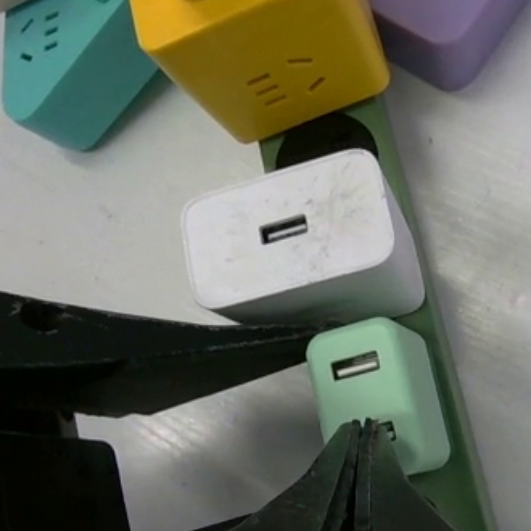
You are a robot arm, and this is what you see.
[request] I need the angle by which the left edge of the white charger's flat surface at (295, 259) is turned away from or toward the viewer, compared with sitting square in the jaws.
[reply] away by 11°
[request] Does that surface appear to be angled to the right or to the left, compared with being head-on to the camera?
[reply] left
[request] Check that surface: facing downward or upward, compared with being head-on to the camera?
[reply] up
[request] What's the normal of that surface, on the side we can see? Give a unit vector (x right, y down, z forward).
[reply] (-0.37, -0.26, -0.89)
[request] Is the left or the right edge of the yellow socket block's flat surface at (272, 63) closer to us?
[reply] left
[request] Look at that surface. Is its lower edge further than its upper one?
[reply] yep
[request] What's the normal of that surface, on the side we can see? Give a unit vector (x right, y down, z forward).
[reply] (0.20, 0.91, -0.37)
